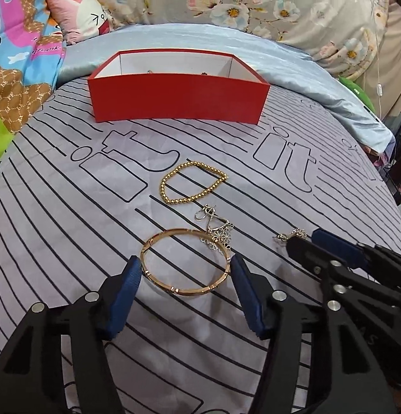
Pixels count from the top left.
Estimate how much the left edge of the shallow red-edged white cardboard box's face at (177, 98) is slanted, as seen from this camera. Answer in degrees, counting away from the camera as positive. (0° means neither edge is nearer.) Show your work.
Normal (right, down, forward): x=0.10, y=0.85, z=-0.52
Result: -2

